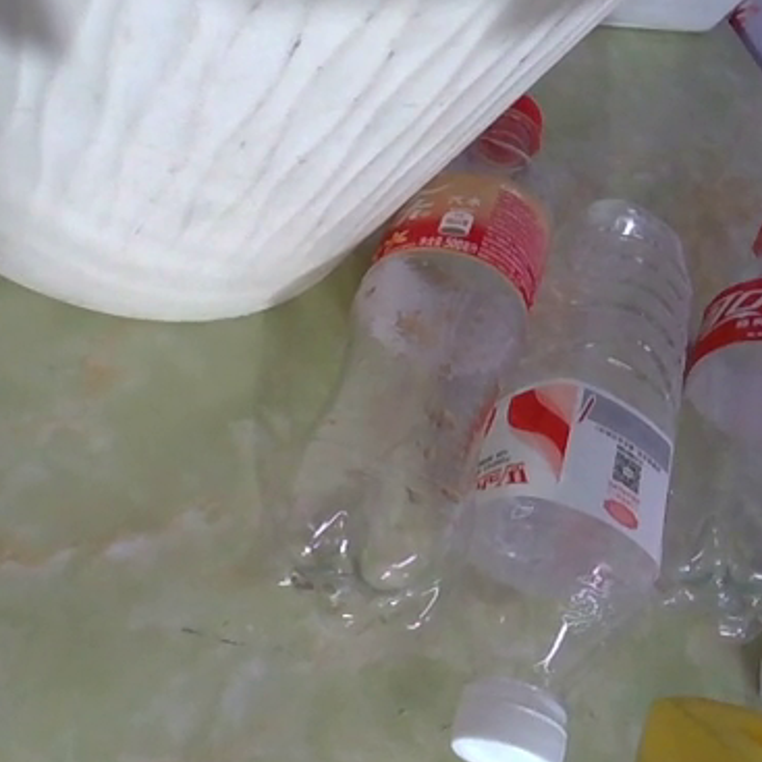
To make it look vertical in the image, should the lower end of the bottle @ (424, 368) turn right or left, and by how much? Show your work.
Ends: lower (334, 619); upper (520, 95)
Result: turn it right by 20 degrees
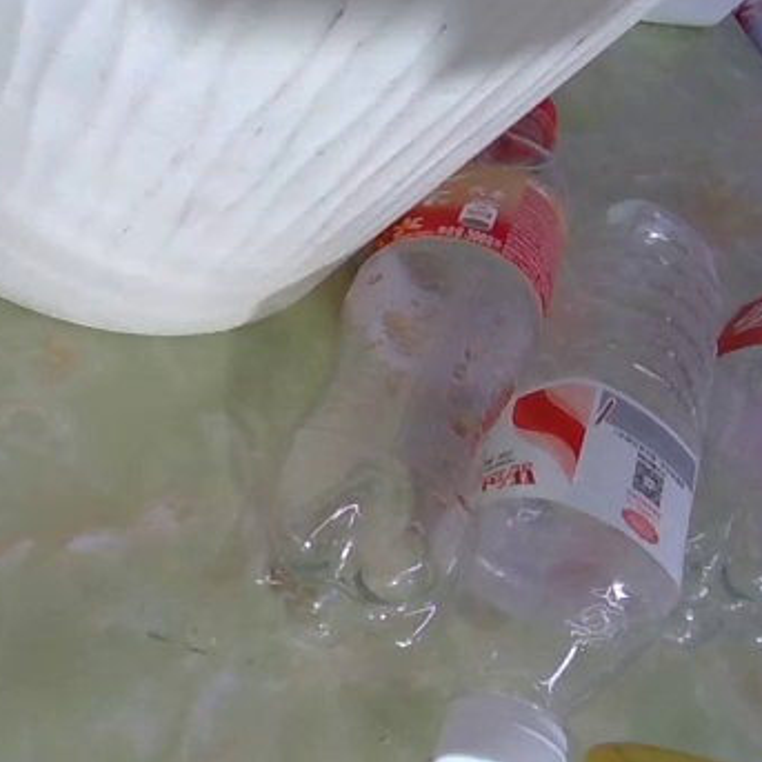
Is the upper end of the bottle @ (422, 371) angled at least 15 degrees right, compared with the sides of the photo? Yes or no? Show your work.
Ends: upper (543, 99); lower (313, 613)
Result: yes
